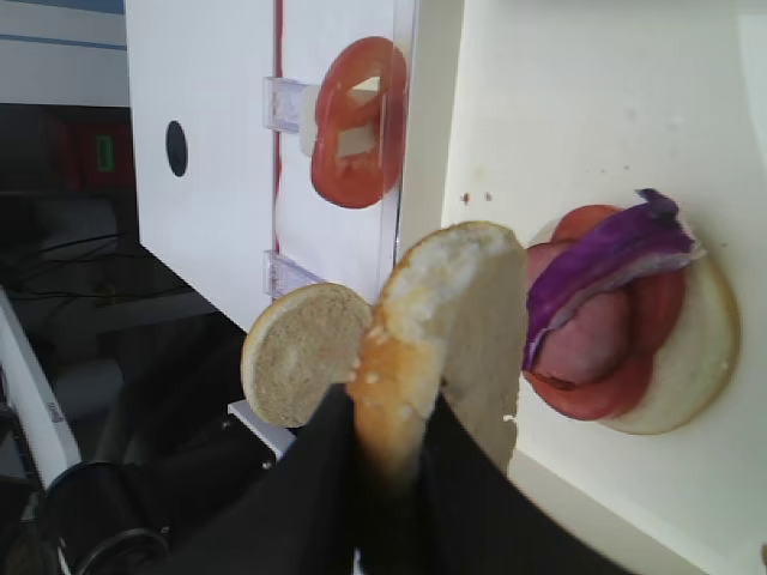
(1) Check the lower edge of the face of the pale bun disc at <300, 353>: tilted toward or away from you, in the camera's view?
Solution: away from me
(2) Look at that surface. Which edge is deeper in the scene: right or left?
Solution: the right edge
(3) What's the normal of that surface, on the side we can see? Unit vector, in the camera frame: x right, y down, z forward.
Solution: x=0.58, y=0.29, z=-0.76
